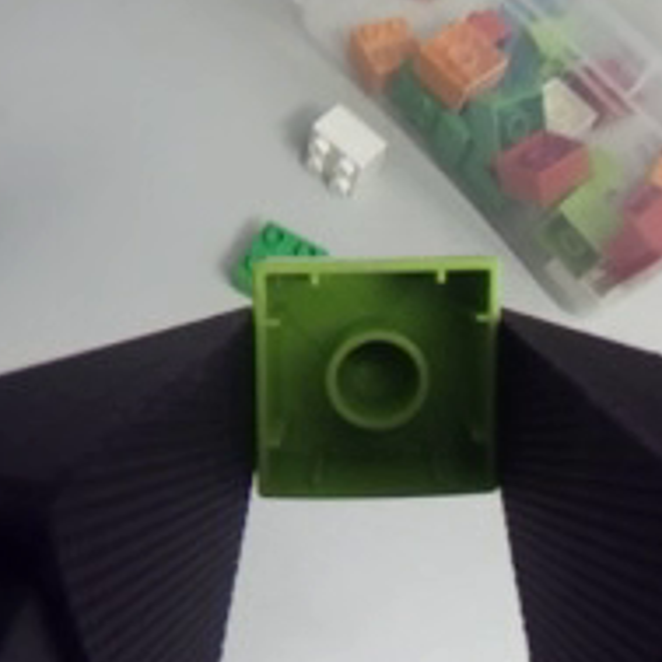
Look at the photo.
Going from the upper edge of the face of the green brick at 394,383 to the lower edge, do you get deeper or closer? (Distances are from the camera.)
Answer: Deeper.
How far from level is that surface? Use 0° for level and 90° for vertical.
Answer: 30°.
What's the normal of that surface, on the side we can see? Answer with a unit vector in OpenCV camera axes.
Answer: (-0.04, 0.16, -0.99)
